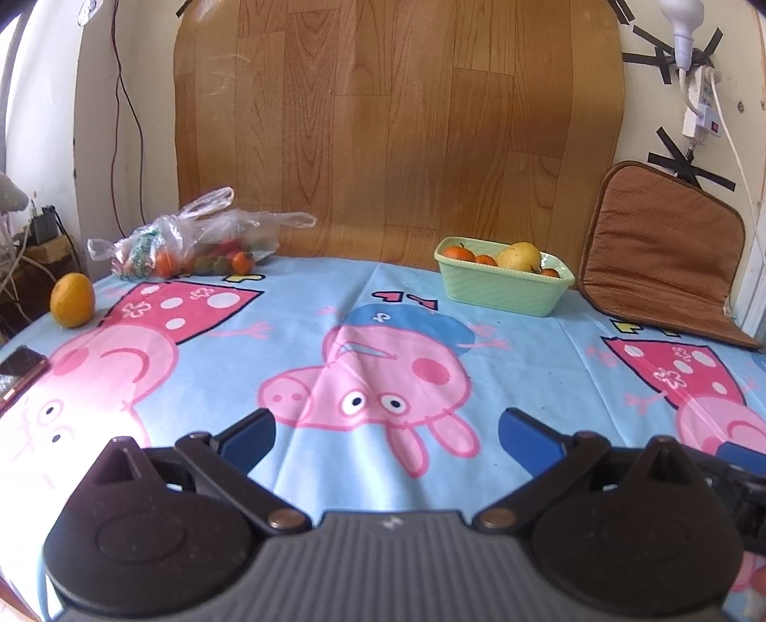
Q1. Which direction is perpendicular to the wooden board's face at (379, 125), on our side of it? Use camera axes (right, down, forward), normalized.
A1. (-0.19, 0.48, -0.86)

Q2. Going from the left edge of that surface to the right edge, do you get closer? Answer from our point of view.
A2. Yes

